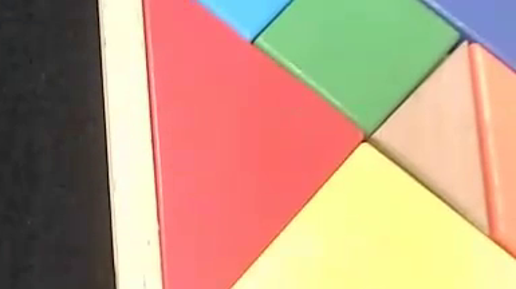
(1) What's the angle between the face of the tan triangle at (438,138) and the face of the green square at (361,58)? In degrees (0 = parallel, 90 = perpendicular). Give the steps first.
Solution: Normal (right, down, forward): x=0.26, y=-0.40, z=-0.88
Other normal: x=0.27, y=-0.40, z=-0.88
Result: 1°.
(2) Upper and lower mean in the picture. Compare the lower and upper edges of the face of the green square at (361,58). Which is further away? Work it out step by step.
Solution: Normal (right, down, forward): x=0.27, y=-0.40, z=-0.88
Result: Upper.
